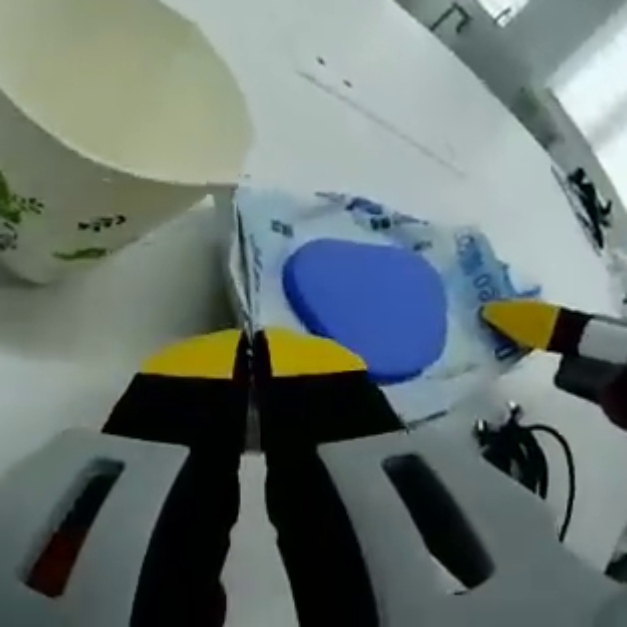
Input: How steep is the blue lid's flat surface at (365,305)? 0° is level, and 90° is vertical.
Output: 5 deg
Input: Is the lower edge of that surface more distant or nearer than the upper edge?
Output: nearer
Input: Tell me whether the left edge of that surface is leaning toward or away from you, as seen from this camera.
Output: toward
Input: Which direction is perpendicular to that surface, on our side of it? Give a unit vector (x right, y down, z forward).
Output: x=0.62, y=-0.29, z=-0.73
